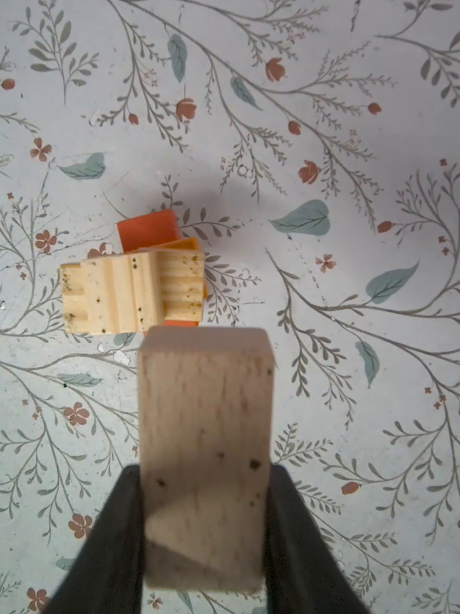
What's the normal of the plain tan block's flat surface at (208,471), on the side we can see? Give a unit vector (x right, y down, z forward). [0.06, 0.24, -0.97]
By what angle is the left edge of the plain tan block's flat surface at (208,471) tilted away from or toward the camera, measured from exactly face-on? 0°
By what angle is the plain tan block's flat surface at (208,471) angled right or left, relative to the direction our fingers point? left by 1°
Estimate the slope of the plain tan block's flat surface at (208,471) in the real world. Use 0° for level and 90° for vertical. 4°
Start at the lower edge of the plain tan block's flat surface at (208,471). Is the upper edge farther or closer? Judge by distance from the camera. closer
